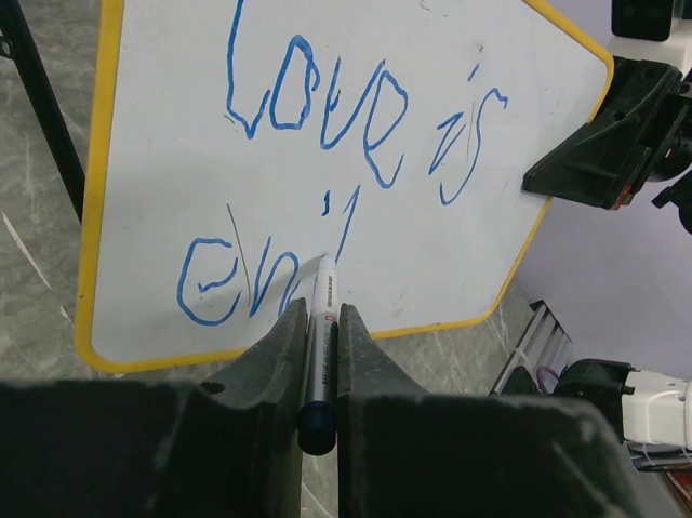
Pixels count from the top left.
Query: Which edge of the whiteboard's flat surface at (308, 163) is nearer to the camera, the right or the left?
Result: The left edge
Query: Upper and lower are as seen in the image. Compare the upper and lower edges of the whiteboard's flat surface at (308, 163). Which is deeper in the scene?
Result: The lower edge
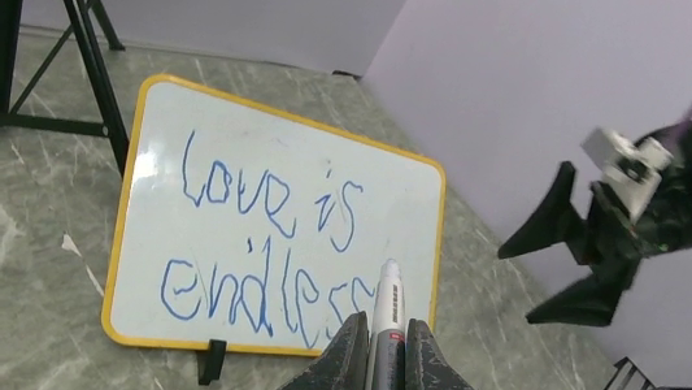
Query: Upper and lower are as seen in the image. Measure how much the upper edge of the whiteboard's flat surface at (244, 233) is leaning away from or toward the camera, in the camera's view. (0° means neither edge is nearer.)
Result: Away from the camera by 5 degrees
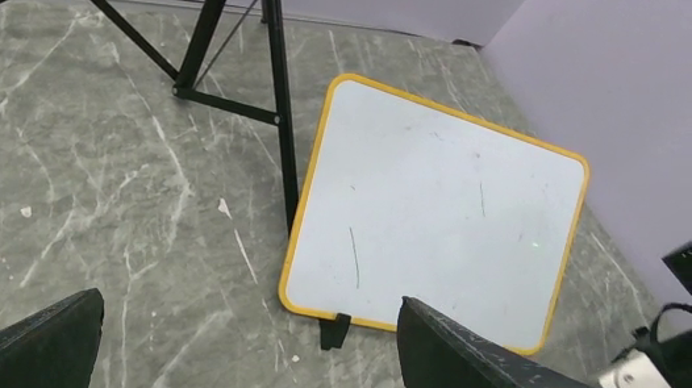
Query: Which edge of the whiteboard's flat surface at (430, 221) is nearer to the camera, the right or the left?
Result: The left edge
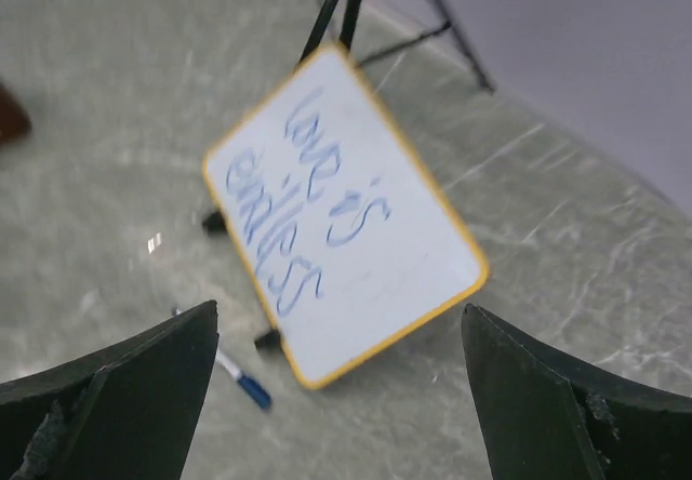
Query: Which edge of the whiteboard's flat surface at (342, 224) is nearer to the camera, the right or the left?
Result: The right edge
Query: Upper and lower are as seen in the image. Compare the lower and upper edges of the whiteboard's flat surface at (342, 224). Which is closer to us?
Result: The lower edge
